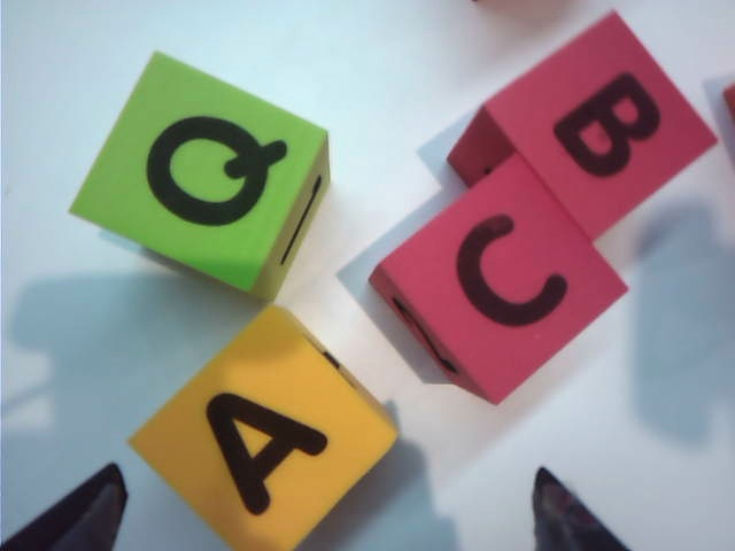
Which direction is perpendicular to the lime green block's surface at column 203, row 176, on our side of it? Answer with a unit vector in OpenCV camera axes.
(0.07, -0.08, -0.99)
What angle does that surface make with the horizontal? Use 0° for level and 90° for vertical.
0 deg
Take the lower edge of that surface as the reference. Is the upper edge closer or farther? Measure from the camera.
farther
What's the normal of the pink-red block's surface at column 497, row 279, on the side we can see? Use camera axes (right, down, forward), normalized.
(0.06, -0.09, -0.99)
